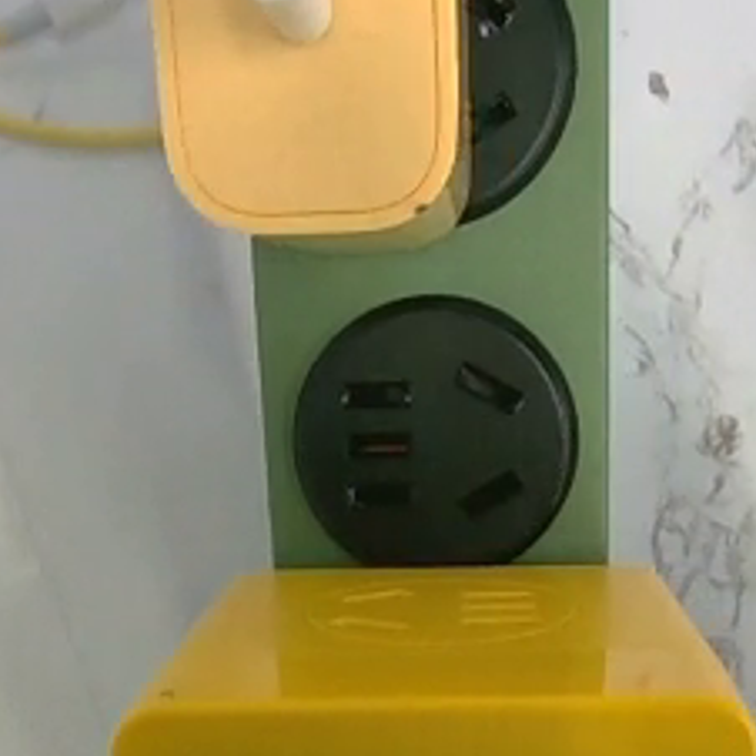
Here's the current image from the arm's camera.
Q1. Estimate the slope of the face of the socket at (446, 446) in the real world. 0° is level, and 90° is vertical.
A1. 34°

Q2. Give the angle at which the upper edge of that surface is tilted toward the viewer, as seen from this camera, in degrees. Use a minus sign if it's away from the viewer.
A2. 6

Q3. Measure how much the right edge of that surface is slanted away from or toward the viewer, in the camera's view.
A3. toward by 1°

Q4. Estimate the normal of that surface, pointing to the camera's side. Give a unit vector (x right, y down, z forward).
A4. [-0.07, 0.06, -1.00]

